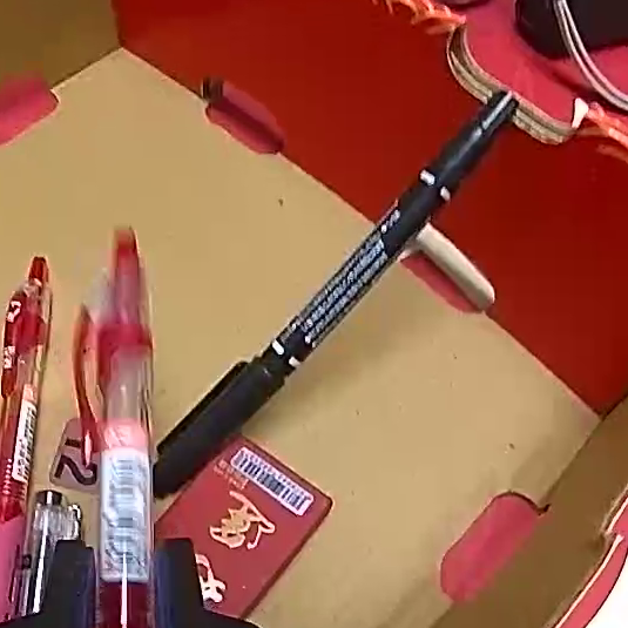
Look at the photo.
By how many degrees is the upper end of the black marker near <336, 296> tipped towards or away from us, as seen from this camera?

4 degrees towards.

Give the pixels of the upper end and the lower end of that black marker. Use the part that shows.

<514, 97> and <149, 490>

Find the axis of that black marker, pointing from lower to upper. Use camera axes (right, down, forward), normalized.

[0.68, -0.72, -0.10]

